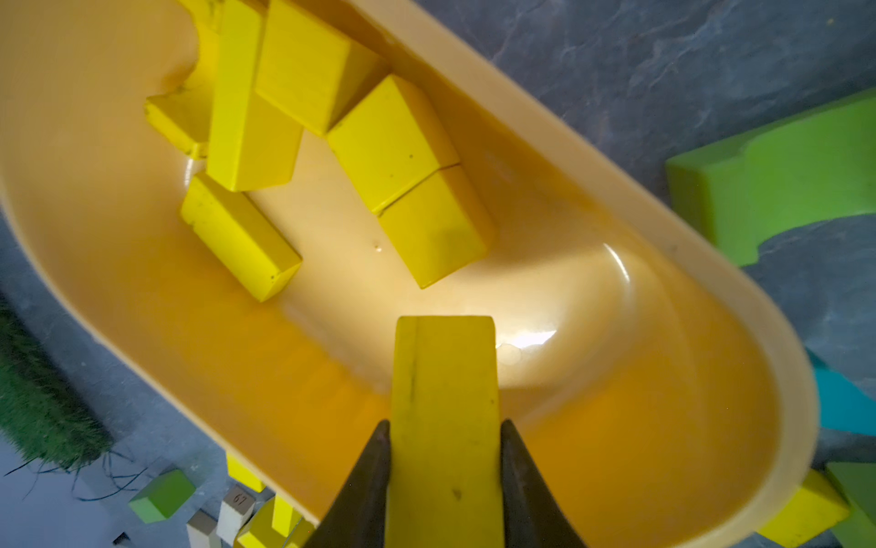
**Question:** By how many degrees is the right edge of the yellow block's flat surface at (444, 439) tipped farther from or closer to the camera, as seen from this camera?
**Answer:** closer to the camera by 4°

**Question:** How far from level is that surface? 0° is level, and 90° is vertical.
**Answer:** 46°

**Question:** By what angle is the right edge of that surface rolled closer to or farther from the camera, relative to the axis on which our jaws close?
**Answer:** closer to the camera by 5°

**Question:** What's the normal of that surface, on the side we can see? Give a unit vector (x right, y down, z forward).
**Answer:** x=-0.09, y=-0.36, z=-0.93

